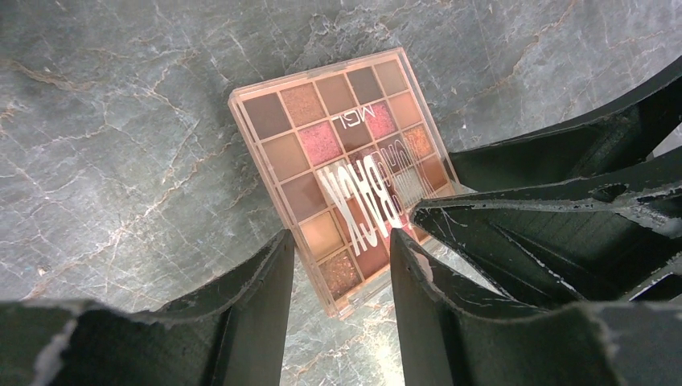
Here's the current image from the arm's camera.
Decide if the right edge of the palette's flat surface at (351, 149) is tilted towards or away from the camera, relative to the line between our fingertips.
Away.
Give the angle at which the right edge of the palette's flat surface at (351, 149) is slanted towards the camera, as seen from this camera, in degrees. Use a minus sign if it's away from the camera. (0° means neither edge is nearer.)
-31
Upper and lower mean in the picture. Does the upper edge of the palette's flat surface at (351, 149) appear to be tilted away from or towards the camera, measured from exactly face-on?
Away.
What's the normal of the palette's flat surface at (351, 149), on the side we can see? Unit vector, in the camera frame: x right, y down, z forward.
[0.47, -0.18, -0.86]
